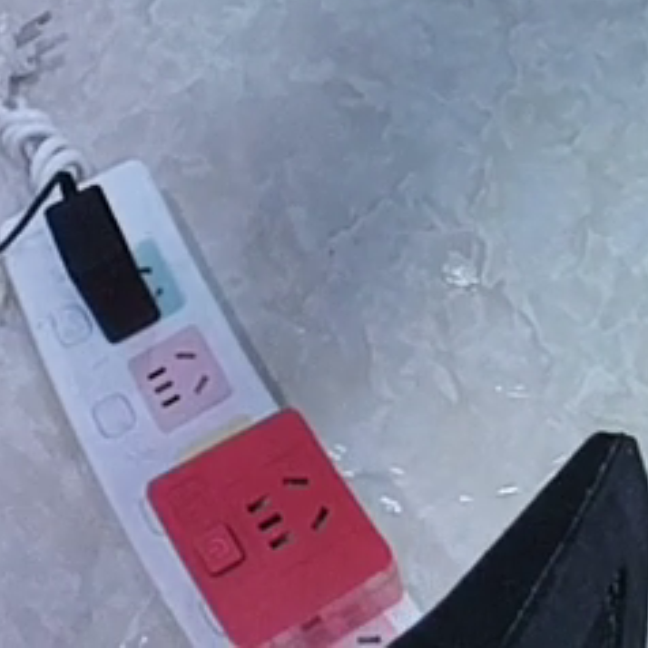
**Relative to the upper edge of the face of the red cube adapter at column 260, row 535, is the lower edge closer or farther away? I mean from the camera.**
closer

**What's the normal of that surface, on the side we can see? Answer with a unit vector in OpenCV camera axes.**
x=-0.10, y=-0.45, z=-0.89

